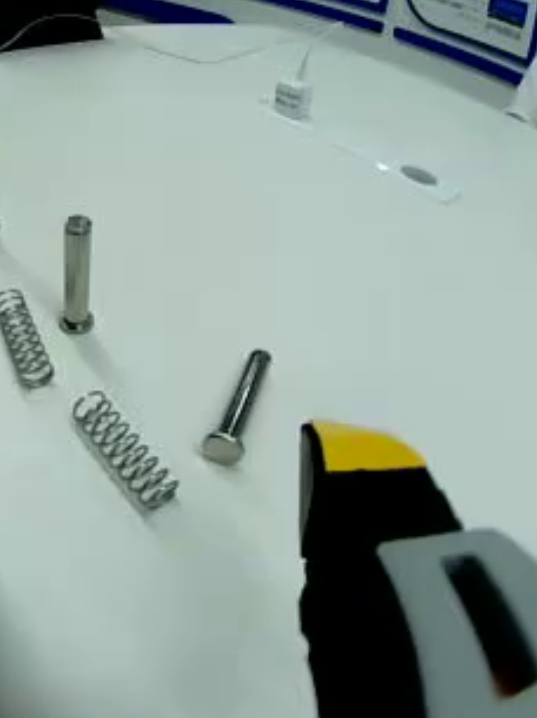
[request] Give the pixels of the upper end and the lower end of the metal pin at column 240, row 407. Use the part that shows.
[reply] column 262, row 350 and column 216, row 462
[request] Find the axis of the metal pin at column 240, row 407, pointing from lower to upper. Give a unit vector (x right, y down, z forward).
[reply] (0.22, -0.64, 0.73)
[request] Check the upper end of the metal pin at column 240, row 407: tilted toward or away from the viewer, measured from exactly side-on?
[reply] Away.
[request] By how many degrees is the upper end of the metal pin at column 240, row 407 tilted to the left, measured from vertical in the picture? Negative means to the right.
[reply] -23
